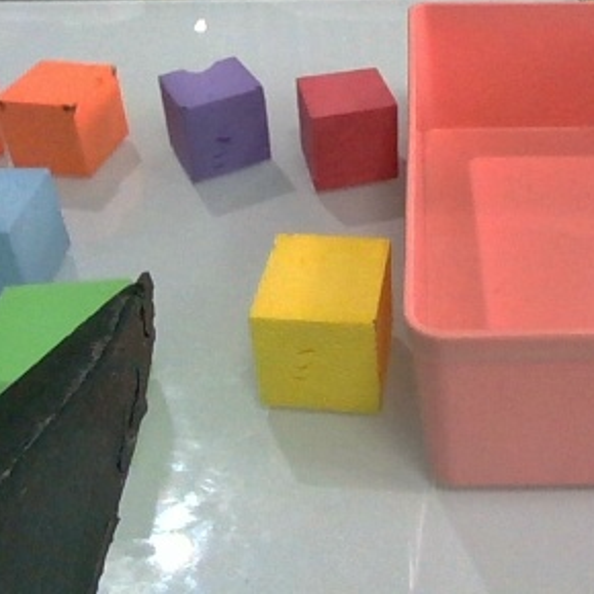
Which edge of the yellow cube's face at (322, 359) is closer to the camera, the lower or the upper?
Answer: upper
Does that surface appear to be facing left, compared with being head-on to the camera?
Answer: yes
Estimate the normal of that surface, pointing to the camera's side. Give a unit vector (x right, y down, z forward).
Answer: x=-0.21, y=0.69, z=-0.69
